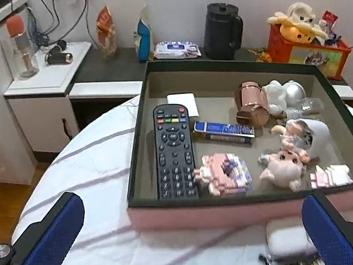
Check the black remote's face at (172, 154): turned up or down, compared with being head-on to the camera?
up

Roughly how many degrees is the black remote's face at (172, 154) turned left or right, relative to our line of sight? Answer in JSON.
{"direction": "left", "degrees": 2}

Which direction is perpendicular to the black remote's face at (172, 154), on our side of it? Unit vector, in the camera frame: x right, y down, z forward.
x=-0.02, y=-0.59, z=-0.80

